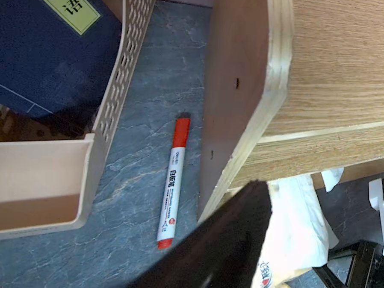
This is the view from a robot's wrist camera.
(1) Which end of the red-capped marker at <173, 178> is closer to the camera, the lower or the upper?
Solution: Lower.
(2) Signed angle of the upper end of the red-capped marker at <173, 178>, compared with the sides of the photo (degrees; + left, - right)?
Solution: -8
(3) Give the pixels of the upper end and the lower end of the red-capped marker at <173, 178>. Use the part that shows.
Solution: <182, 117> and <163, 249>
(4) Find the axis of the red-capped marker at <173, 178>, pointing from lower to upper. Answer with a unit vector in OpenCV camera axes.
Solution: (0.02, -0.96, 0.28)
